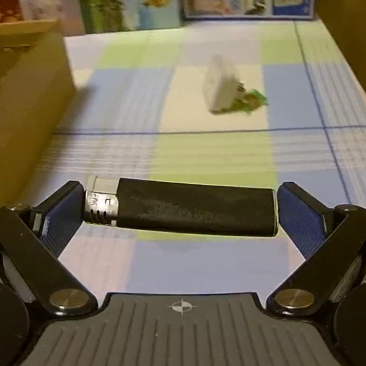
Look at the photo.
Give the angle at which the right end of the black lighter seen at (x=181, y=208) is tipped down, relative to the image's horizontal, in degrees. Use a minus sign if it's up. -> 5
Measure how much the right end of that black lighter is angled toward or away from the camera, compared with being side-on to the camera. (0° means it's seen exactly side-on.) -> 0 degrees
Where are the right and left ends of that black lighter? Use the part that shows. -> (x=279, y=214) and (x=85, y=197)
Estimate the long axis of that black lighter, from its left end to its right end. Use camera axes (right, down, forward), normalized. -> [1.00, 0.08, -0.01]
